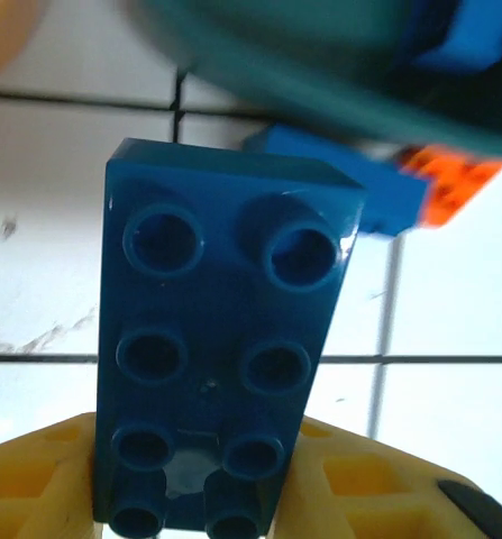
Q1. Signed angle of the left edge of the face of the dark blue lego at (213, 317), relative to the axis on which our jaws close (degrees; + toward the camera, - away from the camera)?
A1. -4

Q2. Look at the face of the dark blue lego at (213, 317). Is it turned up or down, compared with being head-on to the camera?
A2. Down

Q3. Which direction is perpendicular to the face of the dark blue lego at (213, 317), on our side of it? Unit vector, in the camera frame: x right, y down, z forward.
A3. x=0.08, y=0.35, z=-0.93

